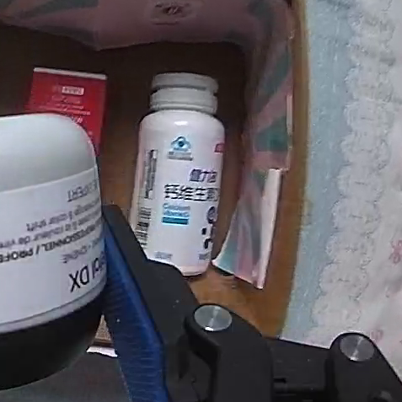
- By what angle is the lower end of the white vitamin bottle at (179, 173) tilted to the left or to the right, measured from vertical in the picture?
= 1° to the left
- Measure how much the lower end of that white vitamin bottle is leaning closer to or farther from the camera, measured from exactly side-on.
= 1° farther from the camera
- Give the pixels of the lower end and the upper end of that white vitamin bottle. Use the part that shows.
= (175, 274) and (177, 72)
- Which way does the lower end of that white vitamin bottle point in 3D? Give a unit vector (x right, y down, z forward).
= x=-0.01, y=1.00, z=0.07
